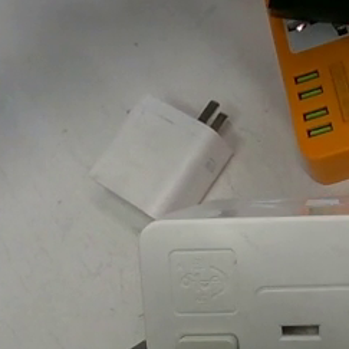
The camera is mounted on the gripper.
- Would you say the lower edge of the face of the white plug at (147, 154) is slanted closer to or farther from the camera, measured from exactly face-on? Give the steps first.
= Normal (right, down, forward): x=-0.42, y=-0.40, z=-0.82
Result: Closer
